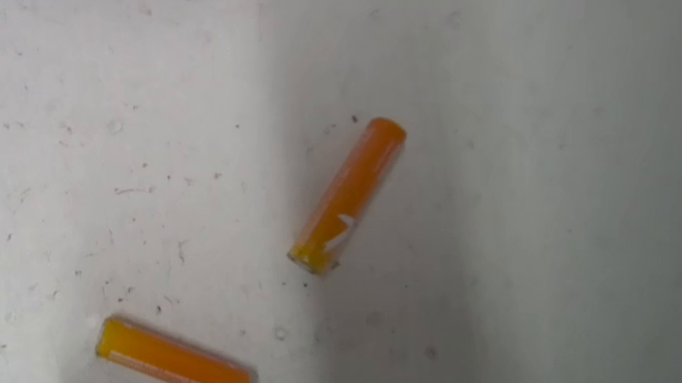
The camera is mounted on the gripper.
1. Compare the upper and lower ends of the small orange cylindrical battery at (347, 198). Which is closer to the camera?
Lower.
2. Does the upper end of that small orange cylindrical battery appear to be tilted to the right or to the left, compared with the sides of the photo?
Right.
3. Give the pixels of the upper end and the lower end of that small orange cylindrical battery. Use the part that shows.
(393, 122) and (305, 268)
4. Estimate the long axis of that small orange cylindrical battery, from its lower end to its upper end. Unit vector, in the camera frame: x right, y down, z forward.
x=0.48, y=-0.82, z=0.31
